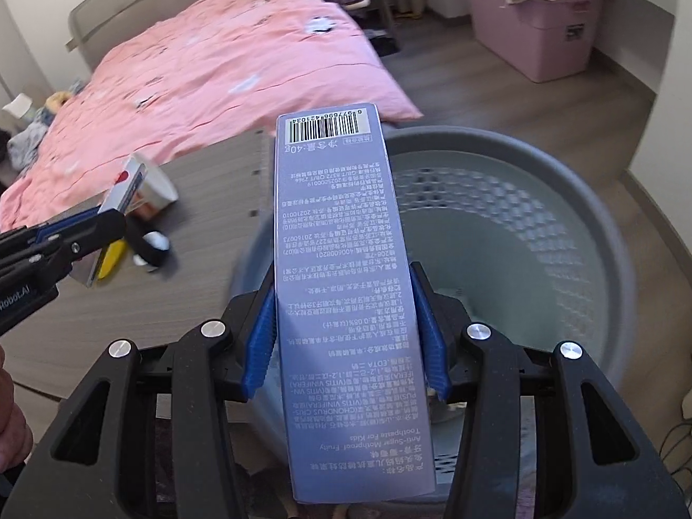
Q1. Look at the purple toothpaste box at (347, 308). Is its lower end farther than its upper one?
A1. no

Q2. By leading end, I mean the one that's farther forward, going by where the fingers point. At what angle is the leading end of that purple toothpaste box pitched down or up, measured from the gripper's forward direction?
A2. up by 43 degrees

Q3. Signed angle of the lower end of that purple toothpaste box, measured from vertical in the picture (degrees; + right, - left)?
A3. 5

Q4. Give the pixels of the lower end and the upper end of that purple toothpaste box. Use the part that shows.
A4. (365, 503) and (331, 106)

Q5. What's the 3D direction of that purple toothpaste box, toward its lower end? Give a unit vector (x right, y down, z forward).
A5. [0.08, 0.94, -0.33]

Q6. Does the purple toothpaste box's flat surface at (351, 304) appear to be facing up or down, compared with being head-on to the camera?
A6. up

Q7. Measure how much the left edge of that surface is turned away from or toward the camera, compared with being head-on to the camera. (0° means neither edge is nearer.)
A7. away from the camera by 4 degrees

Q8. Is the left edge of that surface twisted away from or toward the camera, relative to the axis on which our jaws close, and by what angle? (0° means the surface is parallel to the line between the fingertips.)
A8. away from the camera by 5 degrees

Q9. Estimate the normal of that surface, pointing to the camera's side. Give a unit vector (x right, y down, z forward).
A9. [-0.08, -0.32, -0.95]

